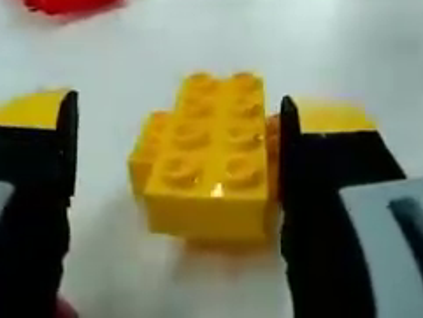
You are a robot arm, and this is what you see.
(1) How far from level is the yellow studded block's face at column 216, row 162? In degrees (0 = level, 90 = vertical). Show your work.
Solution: Normal (right, down, forward): x=-0.11, y=-0.69, z=-0.72
Up: x=0.00, y=-0.74, z=-0.68
Result: 7 deg
